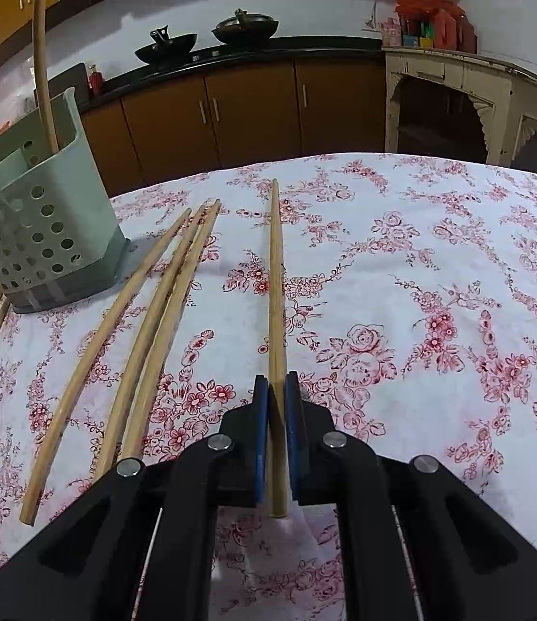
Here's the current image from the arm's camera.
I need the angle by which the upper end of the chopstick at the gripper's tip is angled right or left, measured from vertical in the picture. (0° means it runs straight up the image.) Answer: Left by 1°
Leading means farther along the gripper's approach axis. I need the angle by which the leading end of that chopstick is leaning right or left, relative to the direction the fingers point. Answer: Left by 1°
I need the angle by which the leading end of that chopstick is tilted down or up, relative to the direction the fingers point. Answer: Up by 34°
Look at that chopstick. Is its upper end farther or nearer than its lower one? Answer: Farther
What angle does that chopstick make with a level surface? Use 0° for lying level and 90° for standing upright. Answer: 1°
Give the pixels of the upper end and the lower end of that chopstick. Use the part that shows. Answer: (275,179) and (278,517)
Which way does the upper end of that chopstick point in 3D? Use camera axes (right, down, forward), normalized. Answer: x=0.01, y=-0.76, z=0.65
